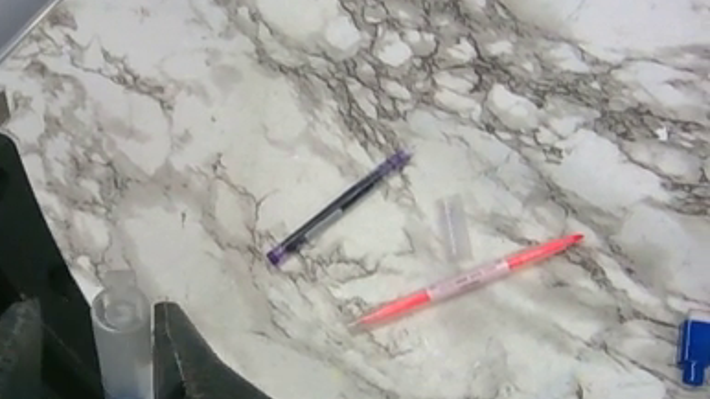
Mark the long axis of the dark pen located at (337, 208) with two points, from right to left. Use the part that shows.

(407, 151) and (269, 262)

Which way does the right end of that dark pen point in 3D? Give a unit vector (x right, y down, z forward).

x=0.75, y=-0.63, z=0.19

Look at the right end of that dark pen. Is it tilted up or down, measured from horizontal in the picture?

Up.

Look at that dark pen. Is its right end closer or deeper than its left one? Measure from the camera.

Deeper.

